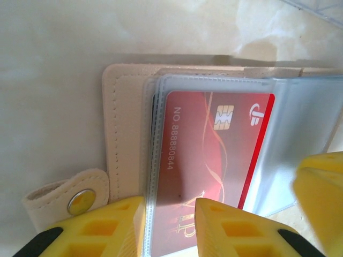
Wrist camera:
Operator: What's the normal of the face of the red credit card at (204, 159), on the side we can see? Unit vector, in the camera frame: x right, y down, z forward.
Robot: (0.43, 0.37, -0.82)
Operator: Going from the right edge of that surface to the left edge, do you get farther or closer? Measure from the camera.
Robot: Closer
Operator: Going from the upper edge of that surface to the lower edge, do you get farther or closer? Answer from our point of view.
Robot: Farther
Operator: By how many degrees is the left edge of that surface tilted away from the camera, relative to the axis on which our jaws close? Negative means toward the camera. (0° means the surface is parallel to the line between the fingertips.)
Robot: -25
